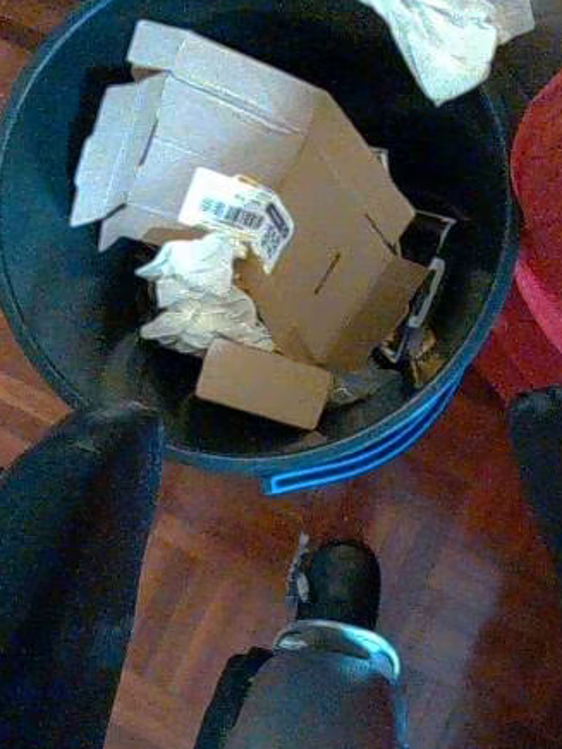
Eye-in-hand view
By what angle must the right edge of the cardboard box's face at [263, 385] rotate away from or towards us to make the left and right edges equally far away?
turn it 7° towards us
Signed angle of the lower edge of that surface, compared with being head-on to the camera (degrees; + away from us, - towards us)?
-1
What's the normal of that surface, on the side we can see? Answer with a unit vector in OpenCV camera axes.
(0.15, -0.04, -0.99)
